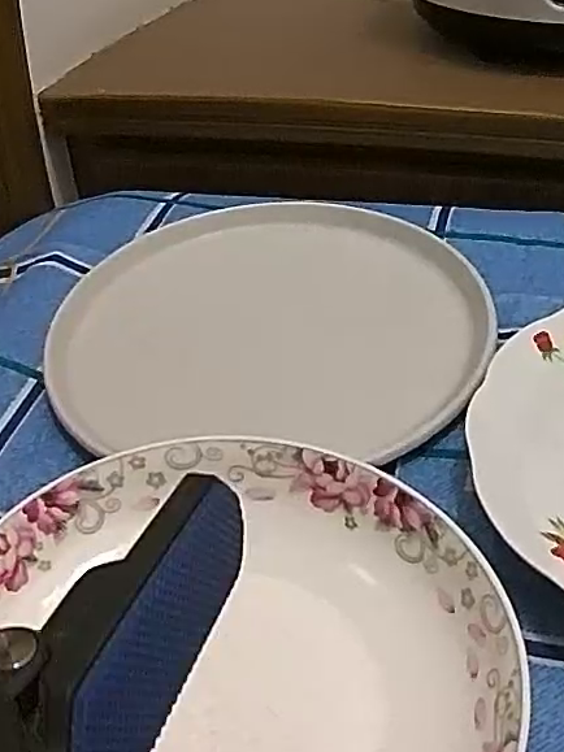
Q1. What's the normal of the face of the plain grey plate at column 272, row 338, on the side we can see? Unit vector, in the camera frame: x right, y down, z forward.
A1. [-0.10, -0.75, -0.65]

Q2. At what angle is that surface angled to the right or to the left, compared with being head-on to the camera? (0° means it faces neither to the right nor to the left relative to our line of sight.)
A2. Left by 9°.

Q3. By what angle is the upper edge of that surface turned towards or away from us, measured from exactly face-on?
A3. Away by 52°.

